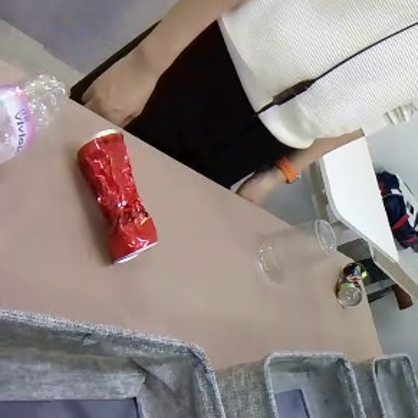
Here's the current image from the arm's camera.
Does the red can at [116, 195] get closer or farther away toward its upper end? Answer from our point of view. farther away
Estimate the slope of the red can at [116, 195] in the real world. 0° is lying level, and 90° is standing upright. 4°
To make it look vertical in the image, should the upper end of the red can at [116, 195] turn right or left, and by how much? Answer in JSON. {"turn": "right", "degrees": 22}
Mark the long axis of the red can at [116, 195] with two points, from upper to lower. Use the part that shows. [93, 135] and [141, 253]
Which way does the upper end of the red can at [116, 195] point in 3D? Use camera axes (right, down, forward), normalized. [-0.43, -0.89, 0.14]
